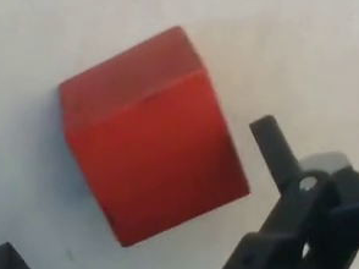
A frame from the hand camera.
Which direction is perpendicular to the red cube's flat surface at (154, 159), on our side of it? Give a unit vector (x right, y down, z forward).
(0.14, 0.44, -0.89)
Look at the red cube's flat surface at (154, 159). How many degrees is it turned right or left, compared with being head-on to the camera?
right by 7 degrees
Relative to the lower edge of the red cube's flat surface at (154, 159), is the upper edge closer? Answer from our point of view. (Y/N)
Y
